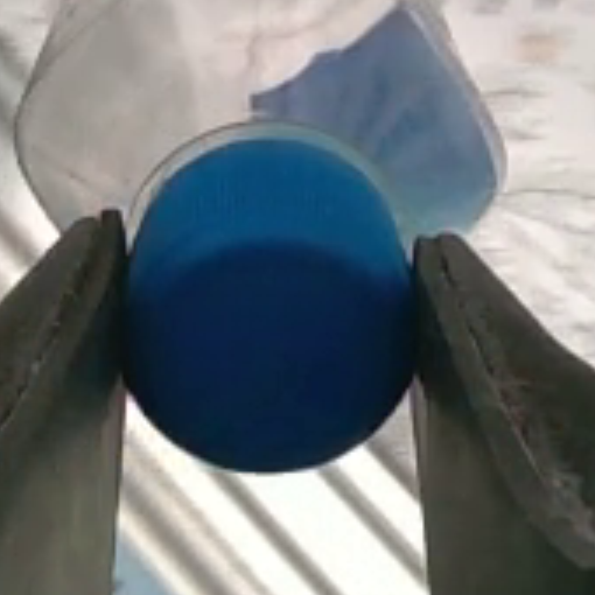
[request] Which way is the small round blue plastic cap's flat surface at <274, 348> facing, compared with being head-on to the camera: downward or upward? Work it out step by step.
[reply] Normal (right, down, forward): [0.12, 0.31, -0.94]
Result: down
